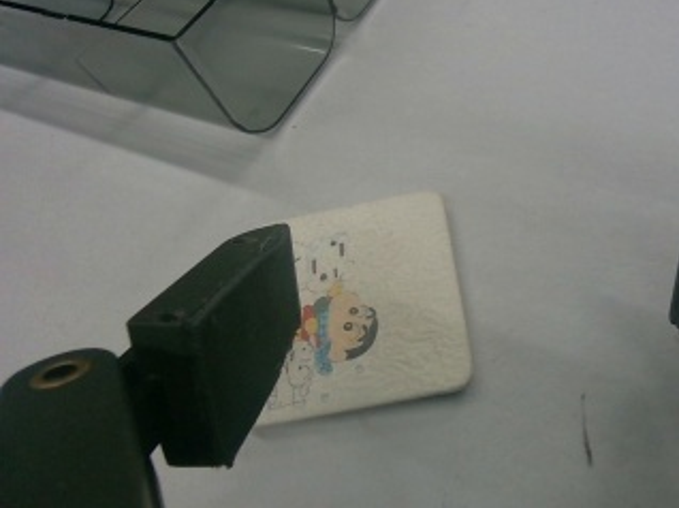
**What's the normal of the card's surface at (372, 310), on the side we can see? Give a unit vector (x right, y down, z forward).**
x=-0.33, y=-0.47, z=-0.82

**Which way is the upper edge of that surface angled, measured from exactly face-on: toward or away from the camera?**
away from the camera

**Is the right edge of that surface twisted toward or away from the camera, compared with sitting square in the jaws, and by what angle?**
8 deg toward the camera

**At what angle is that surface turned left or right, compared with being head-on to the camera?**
17 deg left

